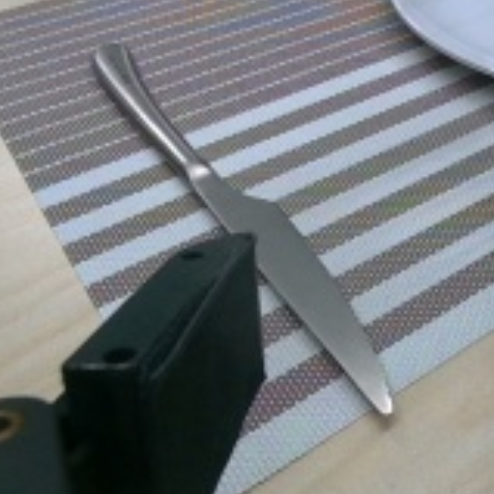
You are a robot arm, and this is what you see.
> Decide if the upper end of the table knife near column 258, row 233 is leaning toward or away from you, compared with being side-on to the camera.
Away
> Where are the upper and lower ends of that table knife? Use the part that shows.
column 94, row 52 and column 406, row 396
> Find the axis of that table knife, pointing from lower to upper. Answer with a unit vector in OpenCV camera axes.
[-0.50, -0.58, 0.64]
